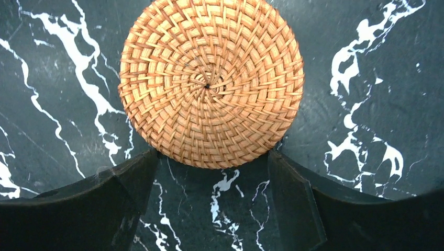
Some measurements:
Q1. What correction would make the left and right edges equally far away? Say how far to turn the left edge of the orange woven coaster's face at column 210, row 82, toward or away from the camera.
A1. Turn it toward the camera by 8 degrees.

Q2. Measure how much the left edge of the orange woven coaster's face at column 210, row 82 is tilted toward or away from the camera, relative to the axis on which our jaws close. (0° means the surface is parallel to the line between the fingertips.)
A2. Away from the camera by 5 degrees.

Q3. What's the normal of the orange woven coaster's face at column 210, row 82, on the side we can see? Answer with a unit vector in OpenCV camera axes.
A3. (-0.08, 0.23, -0.97)

